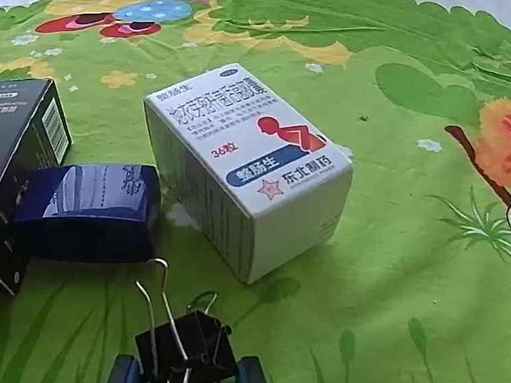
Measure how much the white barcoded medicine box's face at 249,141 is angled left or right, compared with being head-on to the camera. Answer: right by 4°
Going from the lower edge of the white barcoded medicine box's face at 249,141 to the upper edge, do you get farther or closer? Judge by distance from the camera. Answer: farther
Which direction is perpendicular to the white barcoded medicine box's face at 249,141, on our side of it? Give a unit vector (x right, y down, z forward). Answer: [0.06, -0.64, -0.77]
